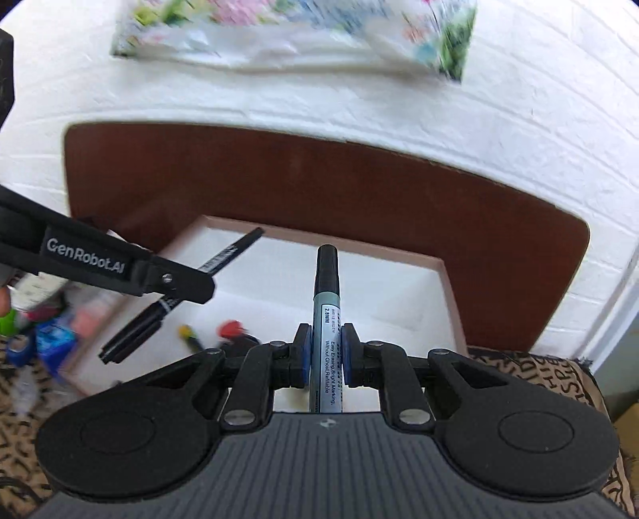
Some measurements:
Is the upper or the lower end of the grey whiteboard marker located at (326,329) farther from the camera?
the upper end
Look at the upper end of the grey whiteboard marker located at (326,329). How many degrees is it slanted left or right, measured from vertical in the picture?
1° right
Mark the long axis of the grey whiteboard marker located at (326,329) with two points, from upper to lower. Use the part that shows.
(328,244) and (324,412)
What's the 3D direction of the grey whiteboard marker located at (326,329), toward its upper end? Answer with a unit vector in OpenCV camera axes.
(0.04, -0.56, 0.83)
